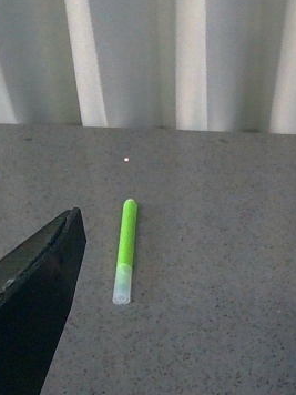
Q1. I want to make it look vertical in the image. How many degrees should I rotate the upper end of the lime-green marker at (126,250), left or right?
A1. Turn it left by 6°

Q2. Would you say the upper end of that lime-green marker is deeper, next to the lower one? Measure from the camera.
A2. Yep

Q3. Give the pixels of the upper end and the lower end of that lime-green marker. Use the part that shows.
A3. (131,199) and (120,303)

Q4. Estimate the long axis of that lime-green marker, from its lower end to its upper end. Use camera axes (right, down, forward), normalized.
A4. x=0.03, y=-0.65, z=0.76

